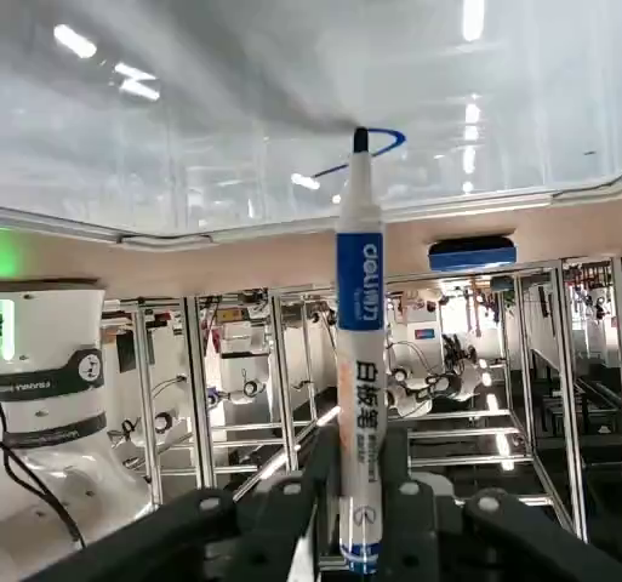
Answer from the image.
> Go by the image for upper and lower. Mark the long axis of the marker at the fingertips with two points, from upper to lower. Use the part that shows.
<360, 127> and <361, 573>
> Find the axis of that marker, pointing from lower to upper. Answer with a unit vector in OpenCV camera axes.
x=-0.01, y=-1.00, z=-0.09
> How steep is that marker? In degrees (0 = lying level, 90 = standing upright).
81°
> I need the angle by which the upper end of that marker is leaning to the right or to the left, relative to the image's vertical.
0°
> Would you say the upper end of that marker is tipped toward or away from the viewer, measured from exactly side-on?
toward
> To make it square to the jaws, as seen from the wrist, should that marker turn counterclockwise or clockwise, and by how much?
0°
